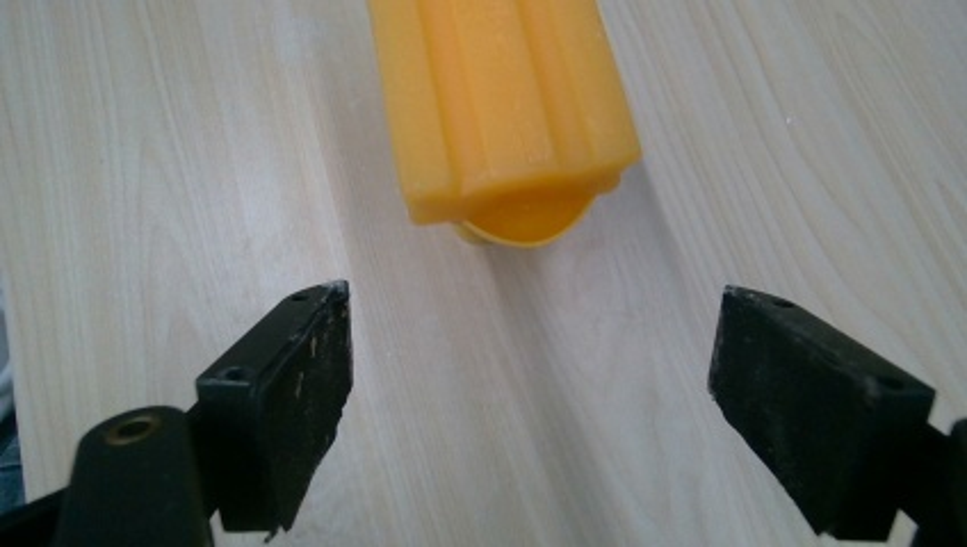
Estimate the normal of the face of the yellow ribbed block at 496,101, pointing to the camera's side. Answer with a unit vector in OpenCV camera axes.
x=0.03, y=-0.19, z=-0.98
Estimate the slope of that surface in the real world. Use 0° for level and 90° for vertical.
1 deg
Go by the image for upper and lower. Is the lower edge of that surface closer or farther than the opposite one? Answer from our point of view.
closer
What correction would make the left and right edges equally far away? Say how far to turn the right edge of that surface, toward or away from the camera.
turn it 3 deg toward the camera
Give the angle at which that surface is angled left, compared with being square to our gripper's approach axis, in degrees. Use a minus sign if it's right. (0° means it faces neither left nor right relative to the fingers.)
-1
